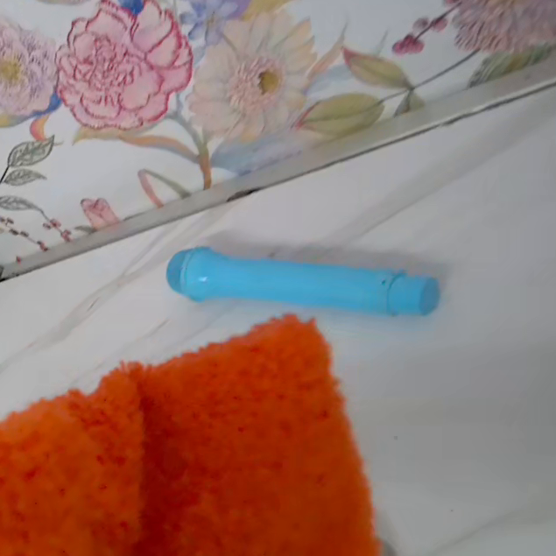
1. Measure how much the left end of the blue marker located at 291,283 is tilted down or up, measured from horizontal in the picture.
Up by 6 degrees
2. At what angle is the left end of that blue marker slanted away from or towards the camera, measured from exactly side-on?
Away by 33 degrees
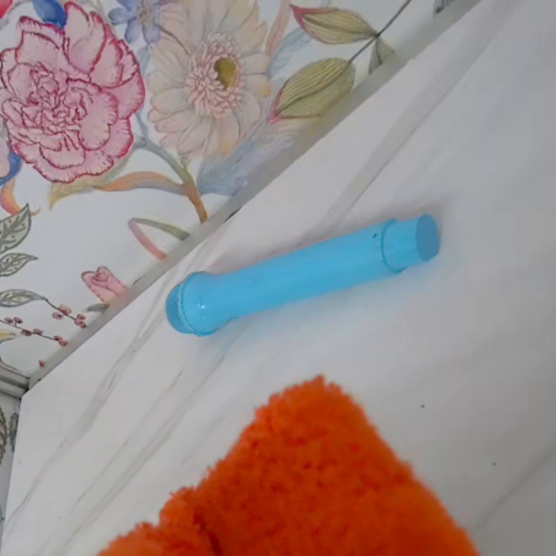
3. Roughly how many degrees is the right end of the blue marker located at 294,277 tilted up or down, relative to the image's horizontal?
Up by 17 degrees
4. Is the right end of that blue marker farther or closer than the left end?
Closer
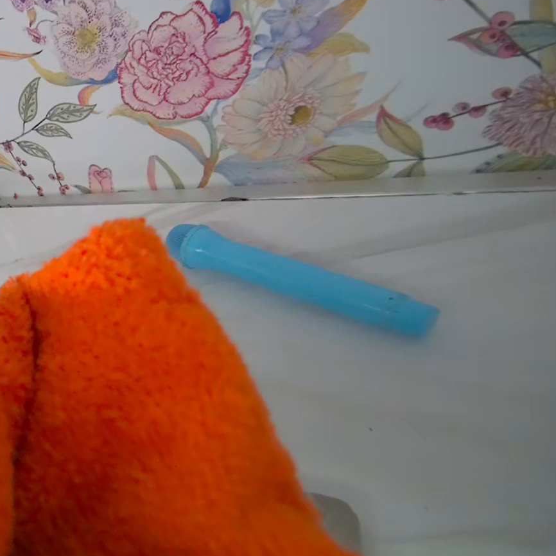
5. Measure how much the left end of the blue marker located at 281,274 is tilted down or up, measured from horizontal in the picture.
Up by 19 degrees
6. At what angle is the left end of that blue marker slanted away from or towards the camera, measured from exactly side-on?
Away by 21 degrees
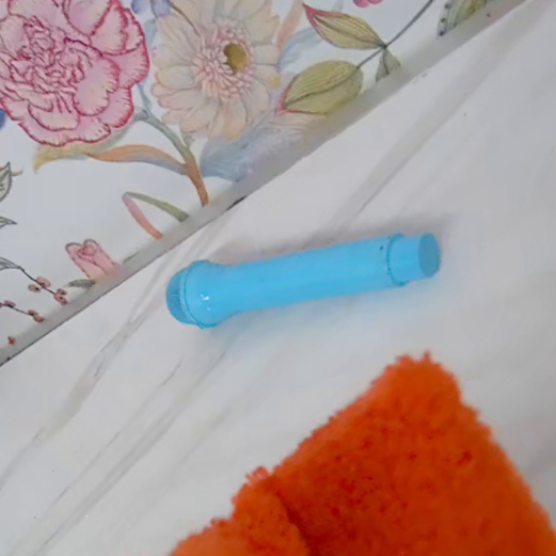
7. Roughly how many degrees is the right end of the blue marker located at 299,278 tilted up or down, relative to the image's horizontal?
Up by 10 degrees
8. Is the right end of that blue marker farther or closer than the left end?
Closer
